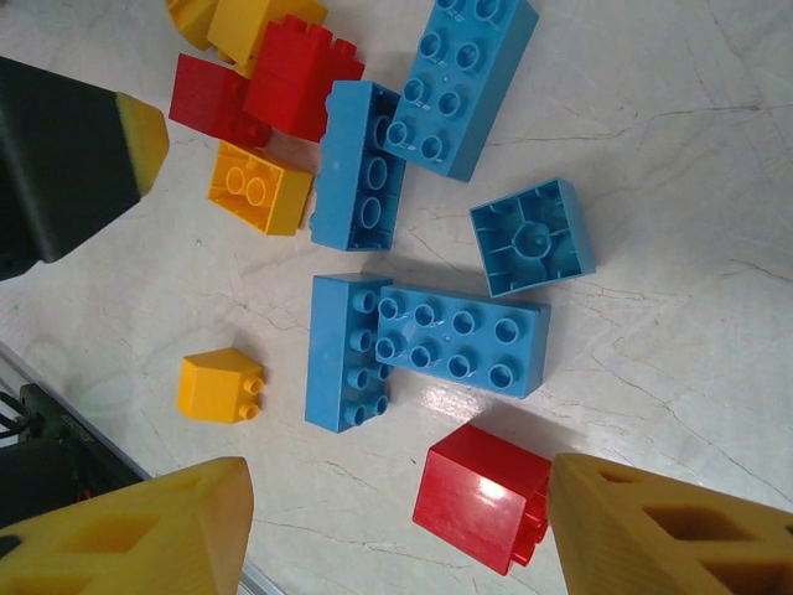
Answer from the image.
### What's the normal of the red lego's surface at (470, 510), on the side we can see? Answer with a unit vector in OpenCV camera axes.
x=-0.53, y=0.08, z=-0.84

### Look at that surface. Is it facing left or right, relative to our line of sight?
left

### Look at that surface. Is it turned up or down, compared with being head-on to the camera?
down

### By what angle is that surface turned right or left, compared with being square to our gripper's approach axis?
left by 34 degrees

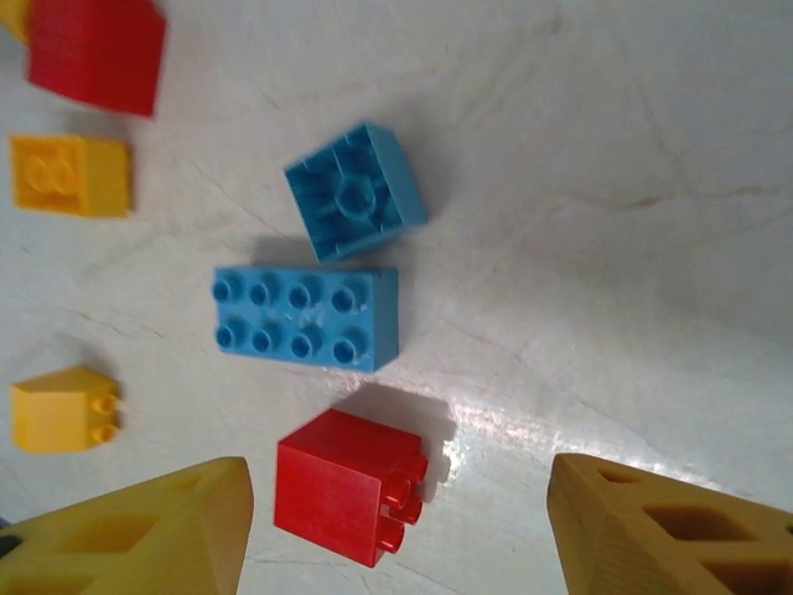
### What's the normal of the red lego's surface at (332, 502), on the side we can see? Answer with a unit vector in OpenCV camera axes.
x=-0.39, y=0.14, z=-0.91

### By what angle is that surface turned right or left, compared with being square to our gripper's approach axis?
left by 24 degrees

